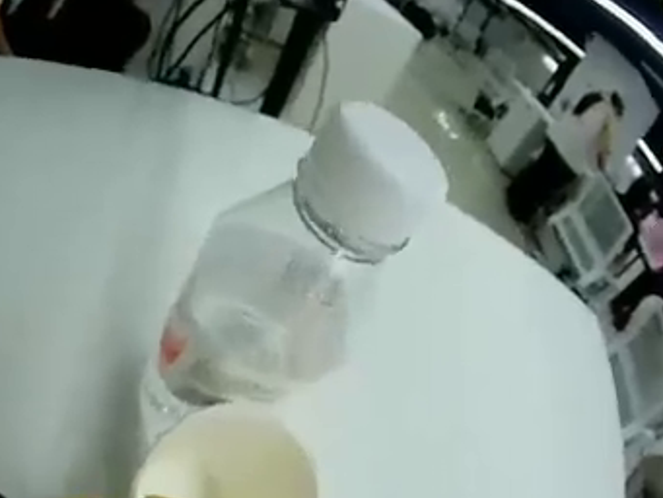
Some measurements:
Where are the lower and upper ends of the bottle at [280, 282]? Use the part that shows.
[138, 430] and [405, 124]
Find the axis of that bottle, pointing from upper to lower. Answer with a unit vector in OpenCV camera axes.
(-0.61, 0.66, 0.42)
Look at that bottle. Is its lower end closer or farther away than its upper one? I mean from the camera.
farther away
